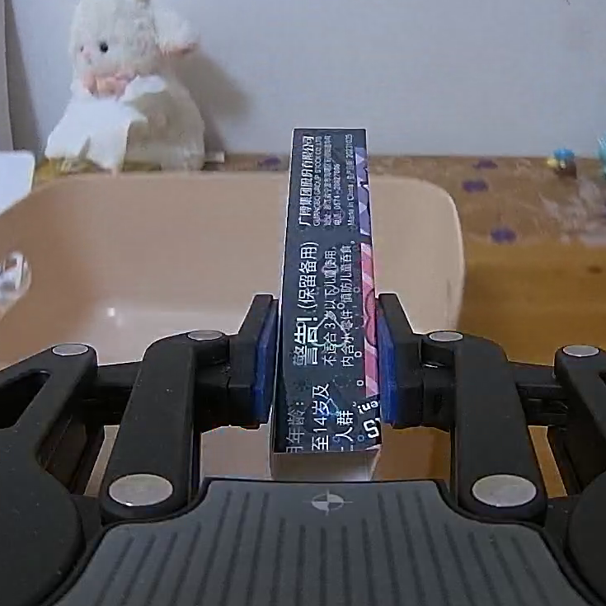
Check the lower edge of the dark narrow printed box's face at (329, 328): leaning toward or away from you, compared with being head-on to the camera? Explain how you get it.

Normal (right, down, forward): (-0.05, -0.61, -0.79)
Result: Toward

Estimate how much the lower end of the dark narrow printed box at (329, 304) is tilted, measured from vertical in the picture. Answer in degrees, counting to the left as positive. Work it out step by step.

Ends: lower (325, 478); upper (333, 129)
Result: 1

